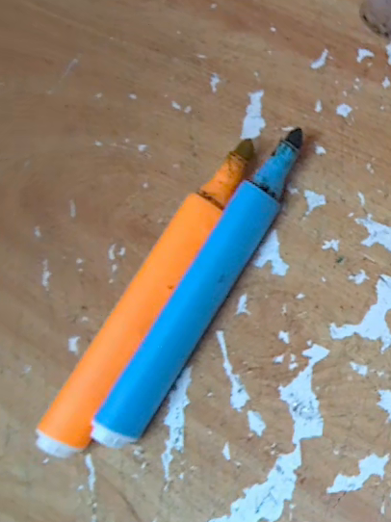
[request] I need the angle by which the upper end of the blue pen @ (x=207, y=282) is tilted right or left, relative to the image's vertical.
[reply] right by 31 degrees
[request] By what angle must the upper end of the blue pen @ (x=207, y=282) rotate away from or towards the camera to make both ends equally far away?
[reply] turn it away from the camera by 2 degrees
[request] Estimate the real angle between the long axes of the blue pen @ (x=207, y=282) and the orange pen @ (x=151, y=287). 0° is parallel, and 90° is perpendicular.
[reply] 1 degree
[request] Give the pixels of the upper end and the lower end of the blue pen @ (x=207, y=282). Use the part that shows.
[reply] (x=300, y=130) and (x=107, y=446)
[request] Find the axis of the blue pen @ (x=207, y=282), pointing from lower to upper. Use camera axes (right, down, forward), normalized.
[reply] (0.52, -0.85, -0.02)
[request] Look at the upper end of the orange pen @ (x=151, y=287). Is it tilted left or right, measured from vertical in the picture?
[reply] right
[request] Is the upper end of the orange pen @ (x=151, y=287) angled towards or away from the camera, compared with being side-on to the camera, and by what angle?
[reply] towards the camera by 3 degrees
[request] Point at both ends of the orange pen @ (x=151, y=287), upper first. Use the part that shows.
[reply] (x=248, y=139) and (x=44, y=452)
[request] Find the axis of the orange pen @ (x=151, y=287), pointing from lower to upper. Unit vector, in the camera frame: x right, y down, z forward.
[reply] (0.54, -0.84, 0.00)
